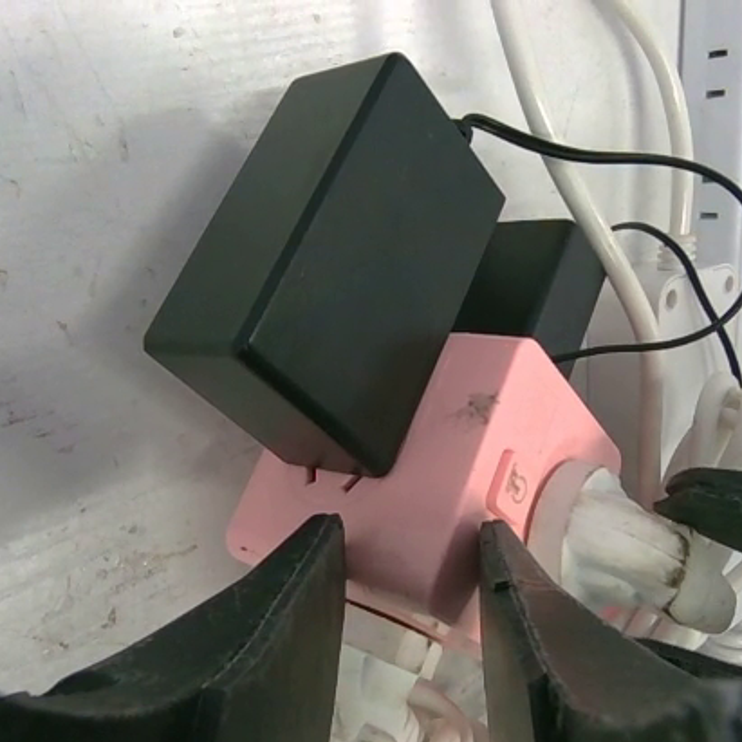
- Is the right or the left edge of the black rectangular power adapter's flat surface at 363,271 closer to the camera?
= the left edge
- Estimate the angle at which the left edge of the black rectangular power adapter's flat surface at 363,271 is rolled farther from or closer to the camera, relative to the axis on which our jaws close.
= 48° closer to the camera
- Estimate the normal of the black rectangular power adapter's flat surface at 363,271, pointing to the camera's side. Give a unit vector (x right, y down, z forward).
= [0.67, -0.01, -0.74]
